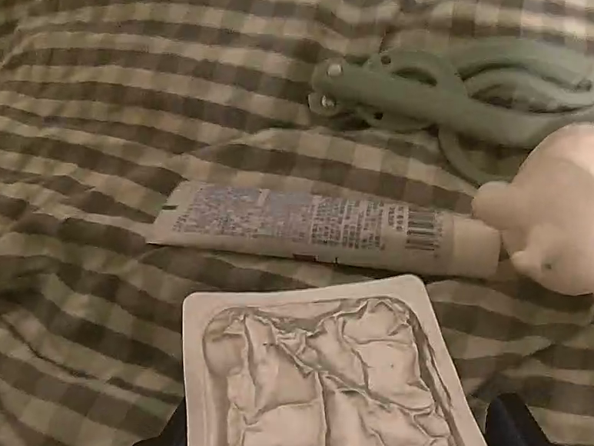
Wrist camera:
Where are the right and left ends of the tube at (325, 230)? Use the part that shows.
(502, 254) and (148, 210)
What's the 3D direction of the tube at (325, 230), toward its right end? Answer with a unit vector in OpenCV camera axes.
(0.97, 0.12, -0.23)
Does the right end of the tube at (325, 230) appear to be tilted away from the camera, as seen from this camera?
no
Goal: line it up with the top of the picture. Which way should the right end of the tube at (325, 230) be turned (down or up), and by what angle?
turn it up by 7 degrees
